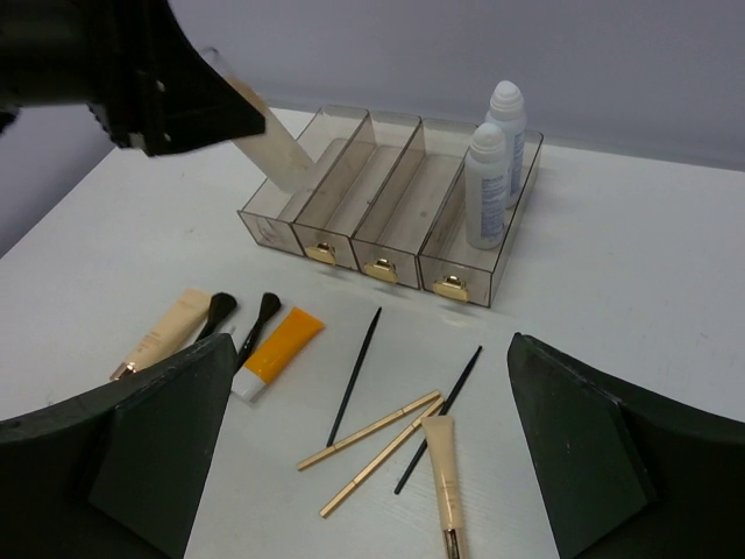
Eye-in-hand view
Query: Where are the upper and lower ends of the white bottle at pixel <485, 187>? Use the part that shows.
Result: <488, 123> and <482, 248>
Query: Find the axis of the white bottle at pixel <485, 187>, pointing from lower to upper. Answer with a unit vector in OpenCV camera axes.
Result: (-0.15, -0.62, -0.77)
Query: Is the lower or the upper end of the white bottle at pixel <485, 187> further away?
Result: Lower.
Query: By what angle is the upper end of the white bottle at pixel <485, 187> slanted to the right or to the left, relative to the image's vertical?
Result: Right by 3 degrees.
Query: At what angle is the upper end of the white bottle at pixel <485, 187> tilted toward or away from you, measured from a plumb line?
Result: Away by 3 degrees.
